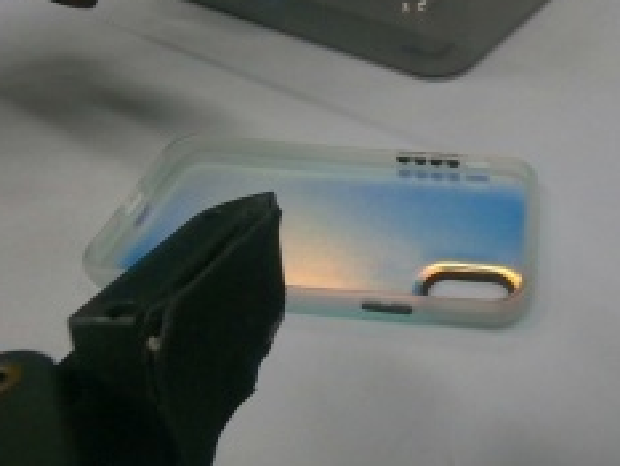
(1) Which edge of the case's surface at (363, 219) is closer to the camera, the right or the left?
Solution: Right
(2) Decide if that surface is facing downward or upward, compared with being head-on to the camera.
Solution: Up
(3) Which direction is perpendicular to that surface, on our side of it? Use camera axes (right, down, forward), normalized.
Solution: [-0.19, -0.68, -0.71]
